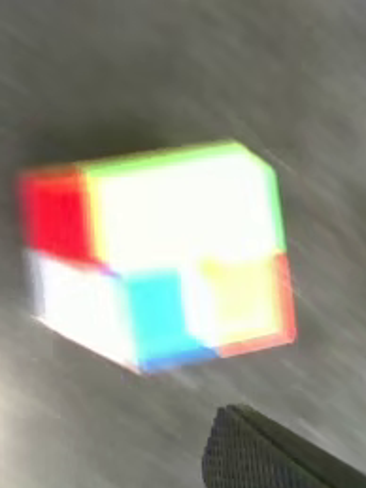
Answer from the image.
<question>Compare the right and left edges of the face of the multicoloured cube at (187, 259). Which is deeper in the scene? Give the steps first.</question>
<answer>Normal (right, down, forward): (0.53, 0.04, -0.85)
Result: The right edge</answer>
